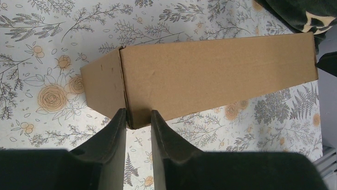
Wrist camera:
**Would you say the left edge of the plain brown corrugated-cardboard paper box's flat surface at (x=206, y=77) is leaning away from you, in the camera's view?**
No

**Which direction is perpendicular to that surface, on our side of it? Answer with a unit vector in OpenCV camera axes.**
[0.52, 0.03, -0.85]

